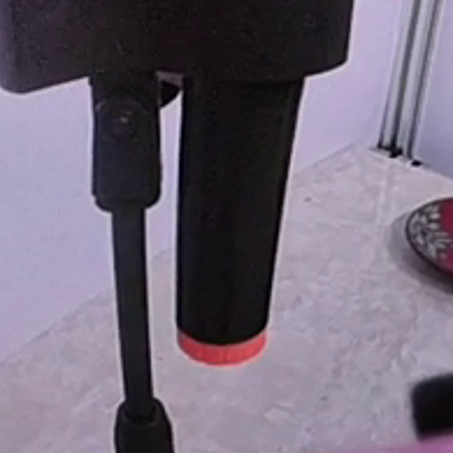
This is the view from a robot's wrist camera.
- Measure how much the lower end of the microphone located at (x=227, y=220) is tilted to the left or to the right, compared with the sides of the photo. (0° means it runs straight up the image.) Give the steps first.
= Ends: lower (x=221, y=365); upper (x=241, y=75)
Result: Left by 4°.
